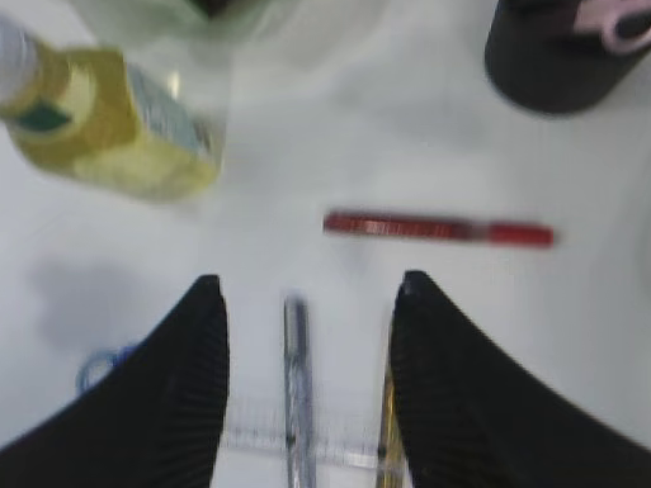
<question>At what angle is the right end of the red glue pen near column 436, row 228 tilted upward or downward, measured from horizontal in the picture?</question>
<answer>4 degrees downward</answer>
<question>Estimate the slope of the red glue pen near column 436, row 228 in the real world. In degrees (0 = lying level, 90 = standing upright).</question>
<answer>1 degree</answer>
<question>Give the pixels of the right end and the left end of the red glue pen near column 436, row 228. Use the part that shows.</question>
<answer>column 557, row 237 and column 324, row 220</answer>
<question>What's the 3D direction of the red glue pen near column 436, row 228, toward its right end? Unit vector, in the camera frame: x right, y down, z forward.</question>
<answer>x=0.98, y=0.08, z=-0.18</answer>
